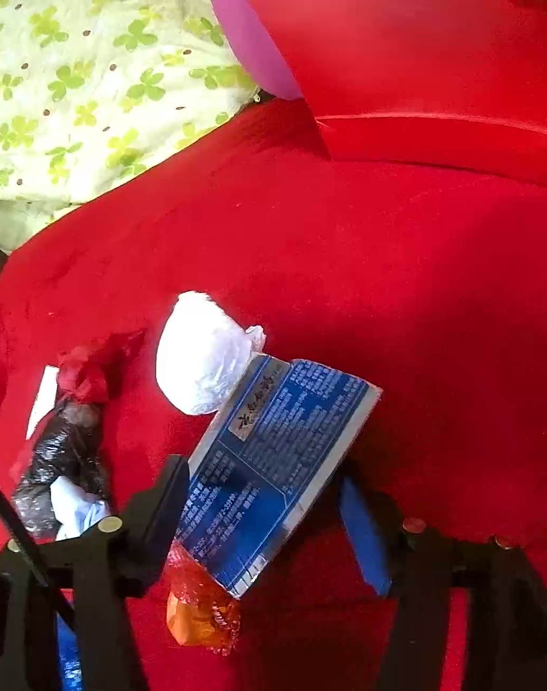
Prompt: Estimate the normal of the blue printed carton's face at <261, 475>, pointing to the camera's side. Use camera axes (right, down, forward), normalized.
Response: (-0.51, -0.34, -0.79)

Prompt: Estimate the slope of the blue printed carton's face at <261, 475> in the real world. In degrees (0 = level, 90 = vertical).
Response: 6 deg.

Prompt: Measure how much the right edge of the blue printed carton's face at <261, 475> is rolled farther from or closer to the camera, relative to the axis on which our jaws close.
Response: Closer to the camera by 33 deg.

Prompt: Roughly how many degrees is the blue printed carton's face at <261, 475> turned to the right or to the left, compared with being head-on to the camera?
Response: To the left by 33 deg.

